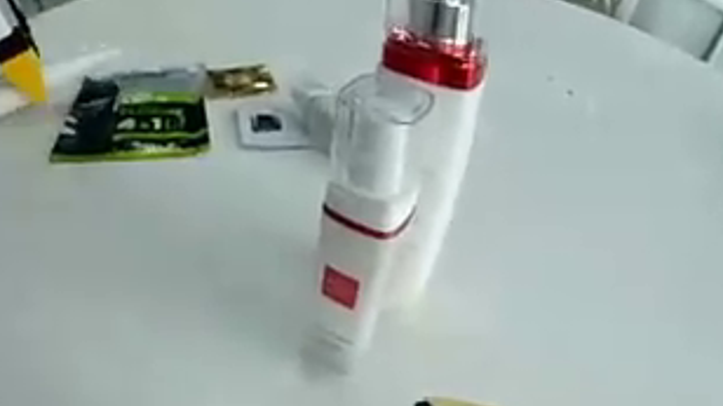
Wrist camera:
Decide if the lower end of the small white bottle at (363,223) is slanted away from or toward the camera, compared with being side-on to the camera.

Away from the camera.

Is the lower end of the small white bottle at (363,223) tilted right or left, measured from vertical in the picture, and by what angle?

Left by 8°.

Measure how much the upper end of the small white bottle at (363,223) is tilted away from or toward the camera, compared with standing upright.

Away from the camera by 5°.

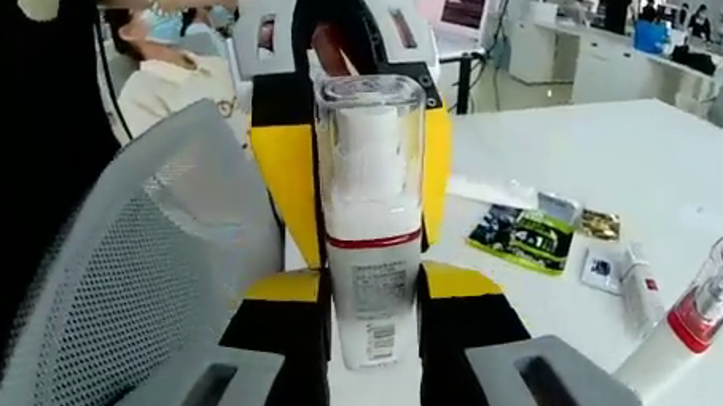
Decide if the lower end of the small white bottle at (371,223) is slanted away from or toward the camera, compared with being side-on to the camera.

Away from the camera.

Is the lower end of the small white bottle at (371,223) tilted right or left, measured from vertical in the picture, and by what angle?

0°.

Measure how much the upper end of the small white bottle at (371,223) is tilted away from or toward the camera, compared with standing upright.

Away from the camera by 8°.

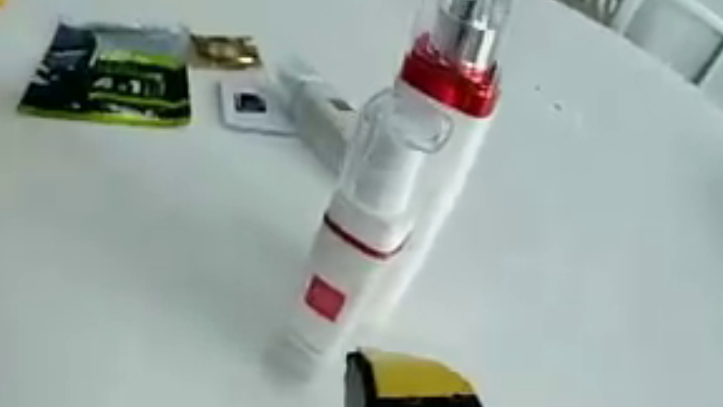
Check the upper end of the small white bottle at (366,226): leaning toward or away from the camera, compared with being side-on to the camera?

Toward the camera.

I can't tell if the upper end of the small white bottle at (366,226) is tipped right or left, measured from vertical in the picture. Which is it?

Right.

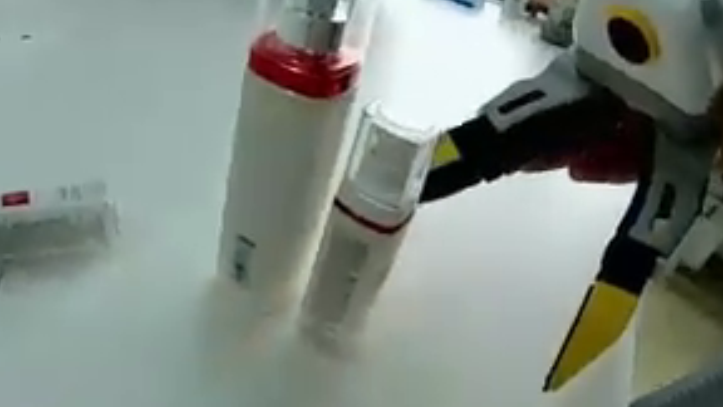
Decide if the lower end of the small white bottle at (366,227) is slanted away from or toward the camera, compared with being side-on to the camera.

Away from the camera.

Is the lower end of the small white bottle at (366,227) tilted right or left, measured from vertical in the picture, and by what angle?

Left by 19°.

